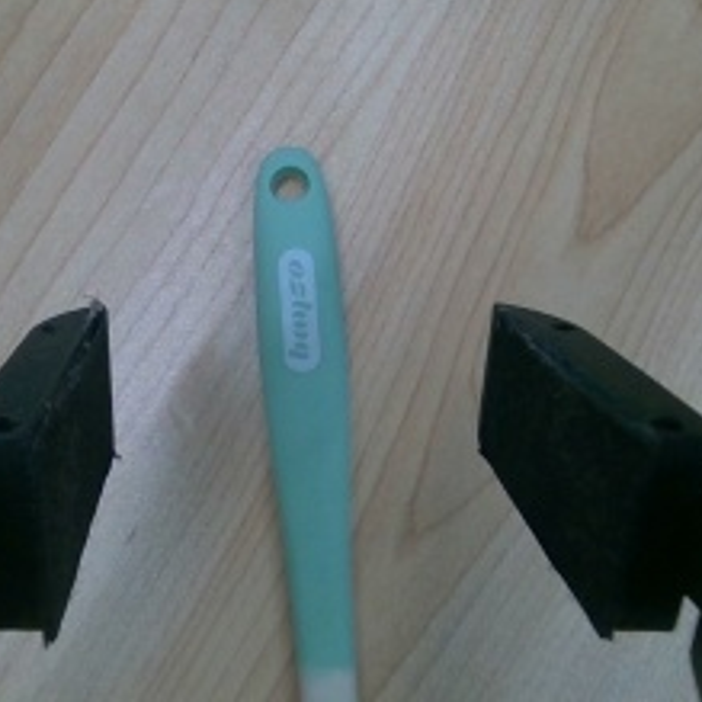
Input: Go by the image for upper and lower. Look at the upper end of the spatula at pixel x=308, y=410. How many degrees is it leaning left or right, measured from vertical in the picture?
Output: 4 degrees left.
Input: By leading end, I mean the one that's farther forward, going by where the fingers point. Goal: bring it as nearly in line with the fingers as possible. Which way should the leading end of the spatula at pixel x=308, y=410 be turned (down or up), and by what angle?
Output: Turn it 69 degrees down.
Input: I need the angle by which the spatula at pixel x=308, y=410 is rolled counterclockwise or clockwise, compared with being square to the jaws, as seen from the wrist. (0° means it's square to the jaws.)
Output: 4 degrees counterclockwise.
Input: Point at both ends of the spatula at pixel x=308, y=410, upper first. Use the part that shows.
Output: x=288, y=147 and x=330, y=701
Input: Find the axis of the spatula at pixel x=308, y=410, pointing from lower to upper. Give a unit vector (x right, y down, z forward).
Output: [-0.08, -1.00, 0.00]
